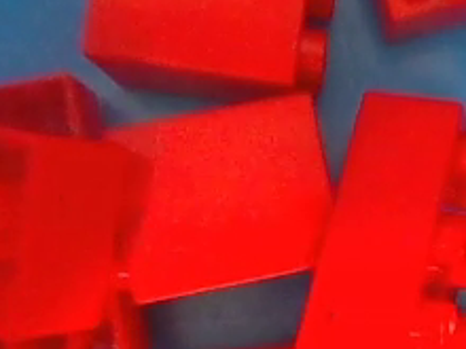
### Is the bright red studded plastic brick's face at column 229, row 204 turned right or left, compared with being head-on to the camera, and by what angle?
Left by 6 degrees.

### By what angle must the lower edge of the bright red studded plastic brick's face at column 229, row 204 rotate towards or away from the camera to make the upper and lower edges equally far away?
Turn it away from the camera by 4 degrees.

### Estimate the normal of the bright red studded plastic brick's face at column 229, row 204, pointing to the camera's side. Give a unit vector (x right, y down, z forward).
x=-0.09, y=-0.11, z=-0.99

